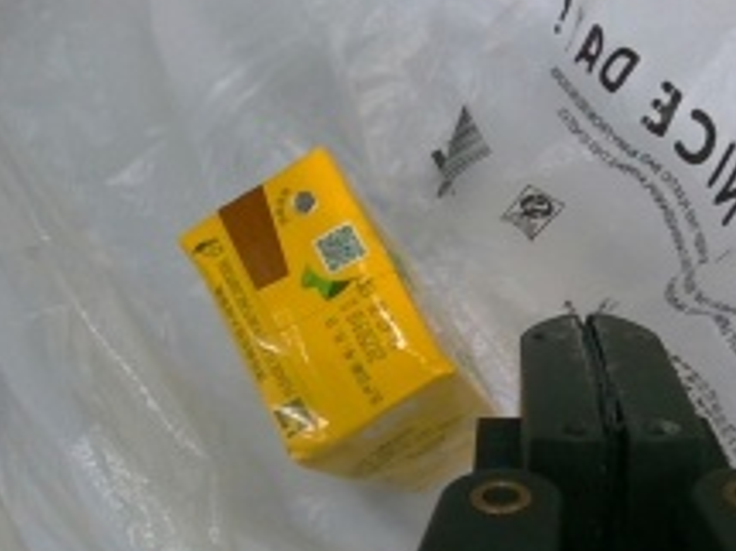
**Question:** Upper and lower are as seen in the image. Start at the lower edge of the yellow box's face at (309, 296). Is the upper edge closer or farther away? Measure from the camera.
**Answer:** farther away

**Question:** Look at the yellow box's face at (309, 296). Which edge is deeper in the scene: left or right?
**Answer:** the left edge

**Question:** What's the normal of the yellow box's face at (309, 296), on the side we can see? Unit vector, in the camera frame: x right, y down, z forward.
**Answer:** x=-0.28, y=-0.34, z=-0.90

